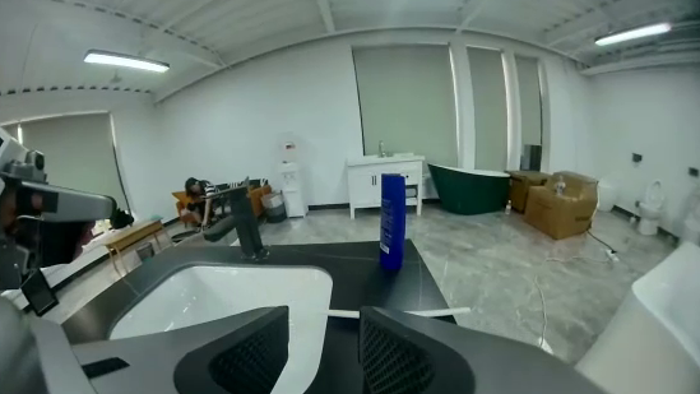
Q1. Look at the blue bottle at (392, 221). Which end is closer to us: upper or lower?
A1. upper

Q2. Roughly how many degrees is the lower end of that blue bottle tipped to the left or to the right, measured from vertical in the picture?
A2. 1 degree left

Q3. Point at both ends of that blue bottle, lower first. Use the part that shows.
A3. (390, 269) and (392, 173)

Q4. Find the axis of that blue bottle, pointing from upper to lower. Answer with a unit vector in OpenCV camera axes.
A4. [0.07, 0.97, 0.24]

